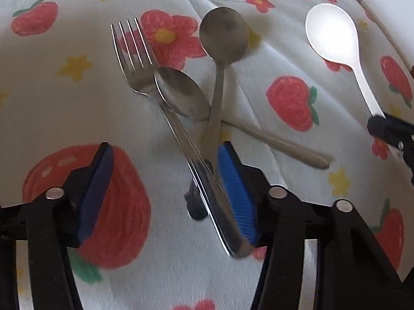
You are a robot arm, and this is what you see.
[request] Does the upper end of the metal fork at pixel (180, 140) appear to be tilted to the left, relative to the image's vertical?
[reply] Yes.
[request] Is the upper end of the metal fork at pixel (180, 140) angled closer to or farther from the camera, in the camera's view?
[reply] Farther.
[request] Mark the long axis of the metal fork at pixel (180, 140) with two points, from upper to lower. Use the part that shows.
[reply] (117, 21) and (246, 256)
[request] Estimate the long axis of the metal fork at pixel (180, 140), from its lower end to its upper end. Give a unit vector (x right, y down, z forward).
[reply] [-0.49, -0.86, 0.12]
